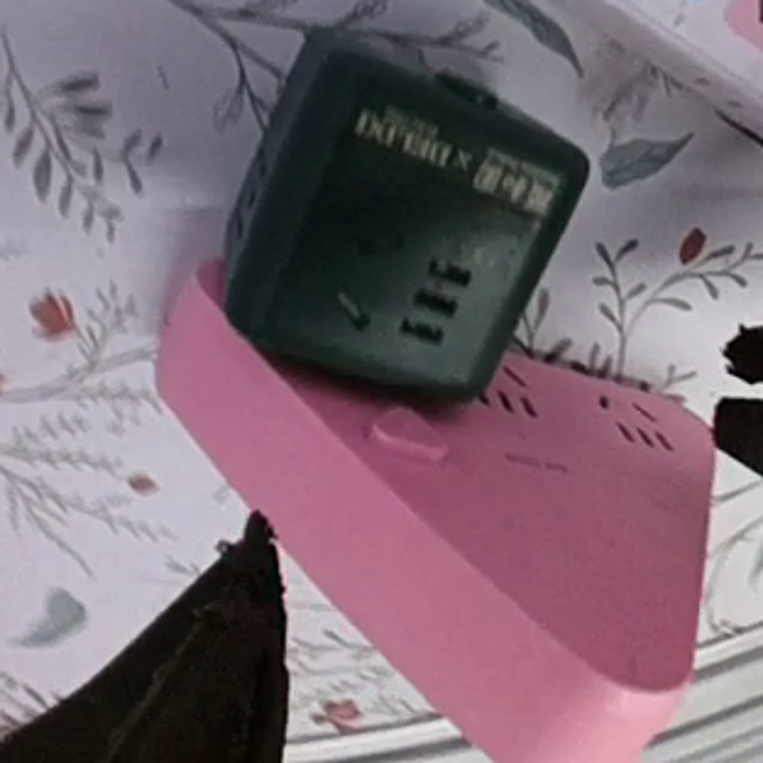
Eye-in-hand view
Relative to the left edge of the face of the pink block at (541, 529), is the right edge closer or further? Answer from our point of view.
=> Further
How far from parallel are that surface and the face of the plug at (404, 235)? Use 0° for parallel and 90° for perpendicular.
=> 87°
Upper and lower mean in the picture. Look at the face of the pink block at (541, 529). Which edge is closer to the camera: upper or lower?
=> Lower
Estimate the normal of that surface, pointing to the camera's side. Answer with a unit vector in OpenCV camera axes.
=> (0.41, -0.80, -0.44)
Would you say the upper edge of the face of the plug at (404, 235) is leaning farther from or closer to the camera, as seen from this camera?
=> Closer
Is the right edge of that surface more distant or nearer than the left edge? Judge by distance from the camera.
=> More distant
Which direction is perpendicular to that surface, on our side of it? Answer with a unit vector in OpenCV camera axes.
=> (0.18, 0.49, -0.85)
